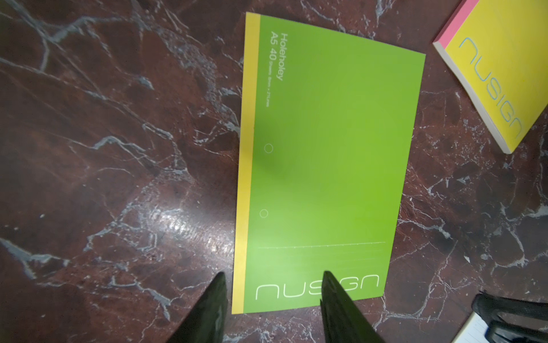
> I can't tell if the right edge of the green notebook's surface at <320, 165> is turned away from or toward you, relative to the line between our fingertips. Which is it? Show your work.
Normal (right, down, forward): x=0.24, y=0.18, z=-0.95
Line between the fingertips: x=1.00, y=0.00, z=0.00
Result: Away.
